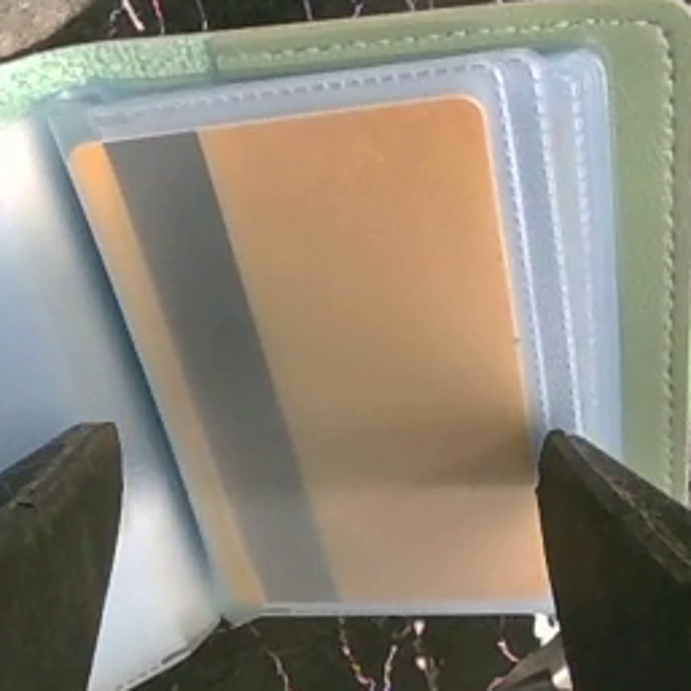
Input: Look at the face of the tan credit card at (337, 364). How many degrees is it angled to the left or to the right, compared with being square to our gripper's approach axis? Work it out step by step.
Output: Normal (right, down, forward): x=-0.20, y=0.56, z=-0.80
Fingers: x=0.00, y=-0.78, z=0.63
Result: left by 12 deg
